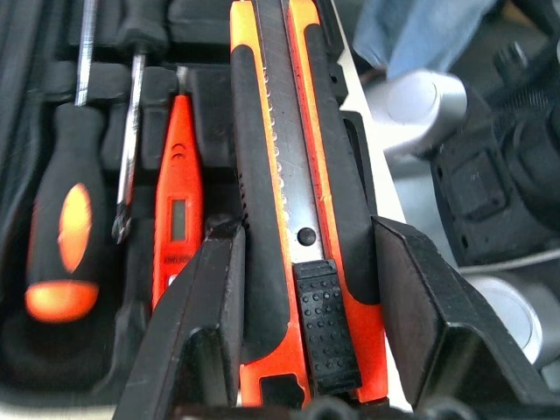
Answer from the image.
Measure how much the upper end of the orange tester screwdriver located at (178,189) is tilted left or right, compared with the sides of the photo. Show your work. Ends: upper (185,67); lower (173,307)
Result: right by 3°
